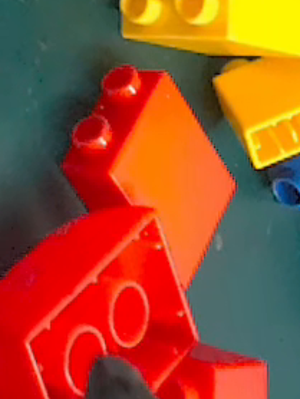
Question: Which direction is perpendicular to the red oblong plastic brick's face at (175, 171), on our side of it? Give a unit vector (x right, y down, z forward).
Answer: (0.78, 0.10, -0.62)

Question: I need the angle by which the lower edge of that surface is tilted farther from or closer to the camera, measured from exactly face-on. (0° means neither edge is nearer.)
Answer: 7° farther from the camera.

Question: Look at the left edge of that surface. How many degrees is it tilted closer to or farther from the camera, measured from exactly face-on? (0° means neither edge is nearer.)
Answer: 53° closer to the camera.

